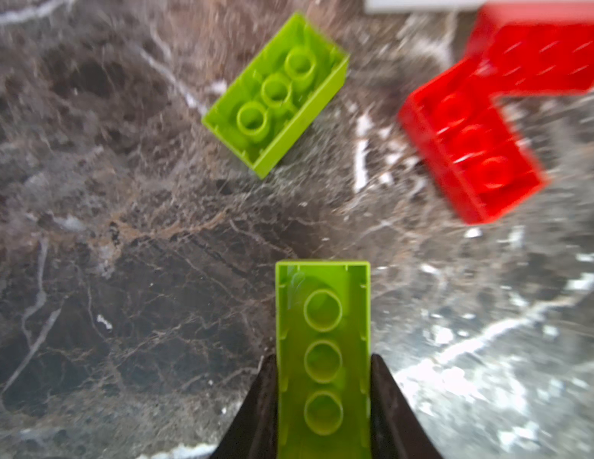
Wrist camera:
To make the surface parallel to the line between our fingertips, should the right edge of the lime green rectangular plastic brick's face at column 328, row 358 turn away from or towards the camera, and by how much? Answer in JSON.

{"turn": "away", "degrees": 1}

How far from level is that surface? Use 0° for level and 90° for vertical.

2 deg

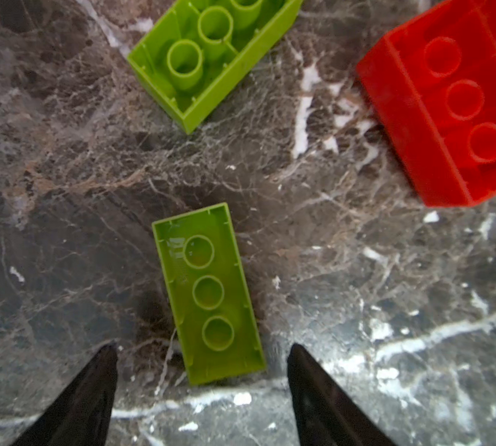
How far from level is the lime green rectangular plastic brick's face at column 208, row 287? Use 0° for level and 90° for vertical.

3 deg

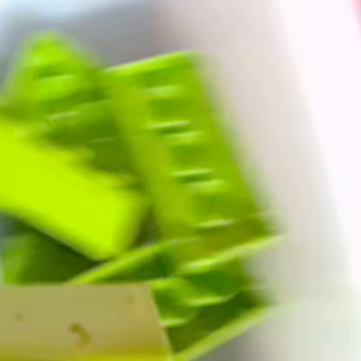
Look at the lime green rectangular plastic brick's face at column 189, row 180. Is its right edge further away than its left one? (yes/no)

Yes

